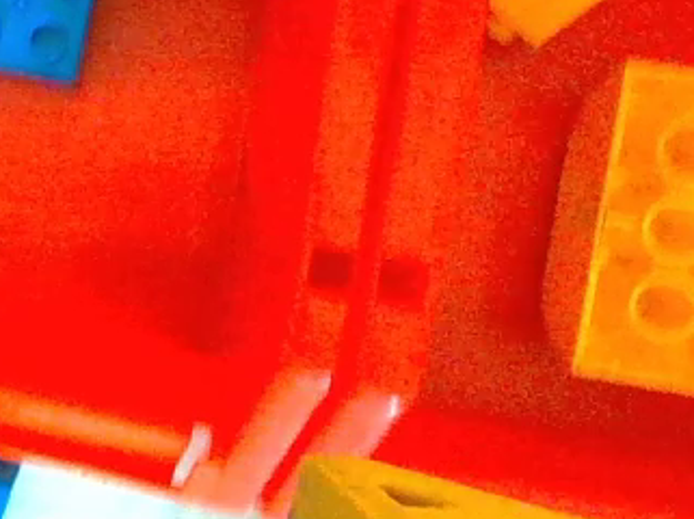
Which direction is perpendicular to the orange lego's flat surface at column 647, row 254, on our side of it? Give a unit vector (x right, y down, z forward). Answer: [0.23, 0.05, -0.97]
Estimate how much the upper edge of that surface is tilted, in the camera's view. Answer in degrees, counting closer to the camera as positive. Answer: 3
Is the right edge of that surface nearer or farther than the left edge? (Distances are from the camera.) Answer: farther
